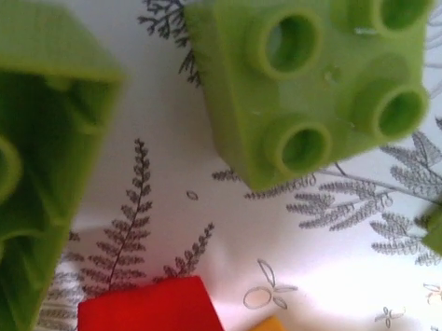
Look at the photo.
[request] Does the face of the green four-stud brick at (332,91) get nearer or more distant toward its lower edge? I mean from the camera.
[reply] more distant
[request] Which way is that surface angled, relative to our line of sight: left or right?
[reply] right
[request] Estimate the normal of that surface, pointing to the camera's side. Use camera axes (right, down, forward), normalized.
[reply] (0.31, 0.34, -0.89)
